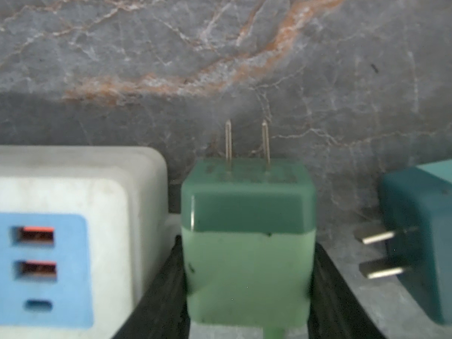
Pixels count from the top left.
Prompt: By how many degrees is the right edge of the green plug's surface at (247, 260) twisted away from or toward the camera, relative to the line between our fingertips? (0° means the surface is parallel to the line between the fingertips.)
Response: 2° toward the camera

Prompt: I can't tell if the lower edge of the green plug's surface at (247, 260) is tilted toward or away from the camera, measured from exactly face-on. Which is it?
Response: away from the camera

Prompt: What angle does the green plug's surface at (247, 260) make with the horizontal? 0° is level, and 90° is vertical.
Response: 4°

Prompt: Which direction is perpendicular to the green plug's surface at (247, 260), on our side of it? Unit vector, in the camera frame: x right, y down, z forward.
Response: x=-0.10, y=0.36, z=-0.93

